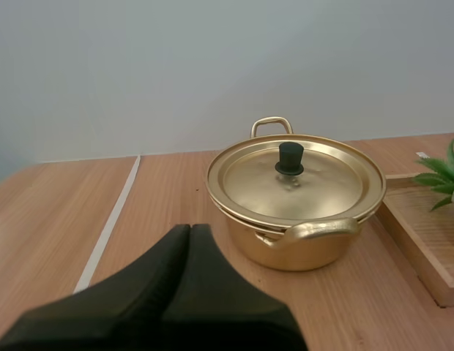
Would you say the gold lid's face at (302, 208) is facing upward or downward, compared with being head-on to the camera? up
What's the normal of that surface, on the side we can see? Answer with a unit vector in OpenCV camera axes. [-0.05, -0.84, -0.53]
